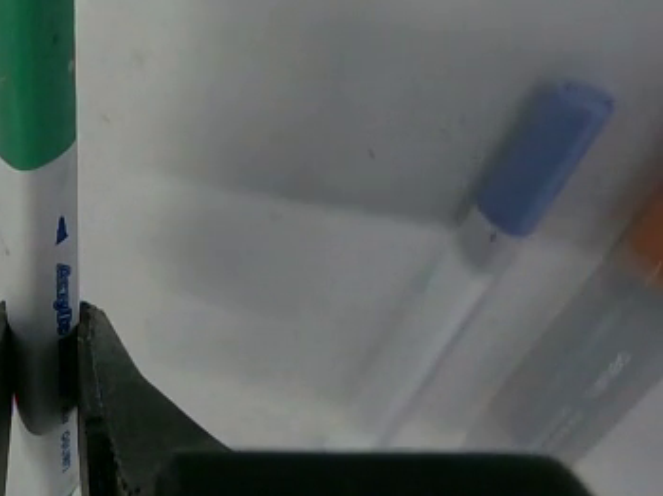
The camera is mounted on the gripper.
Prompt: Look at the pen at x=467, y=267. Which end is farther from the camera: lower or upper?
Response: The lower end

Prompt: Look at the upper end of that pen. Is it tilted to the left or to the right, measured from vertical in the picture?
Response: To the right

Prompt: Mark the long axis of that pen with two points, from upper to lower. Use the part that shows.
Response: x=587, y=83 and x=358, y=432

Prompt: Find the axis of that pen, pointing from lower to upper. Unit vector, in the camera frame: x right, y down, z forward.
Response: (0.35, -0.75, -0.57)

